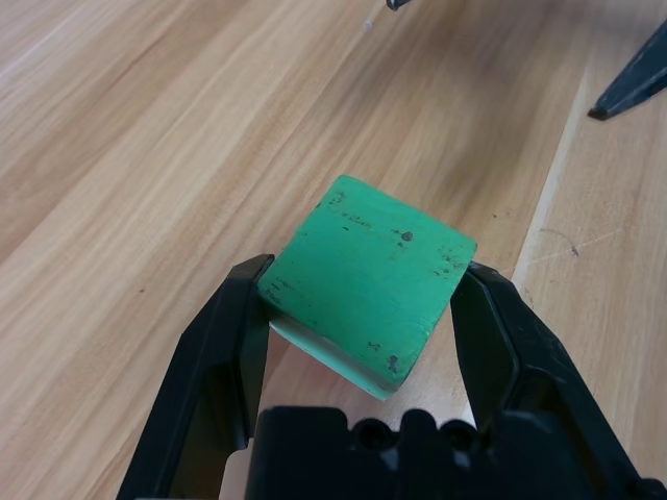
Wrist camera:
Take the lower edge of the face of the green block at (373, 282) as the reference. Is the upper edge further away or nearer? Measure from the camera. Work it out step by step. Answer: Normal (right, down, forward): [0.01, -0.46, -0.89]
Result: Further away
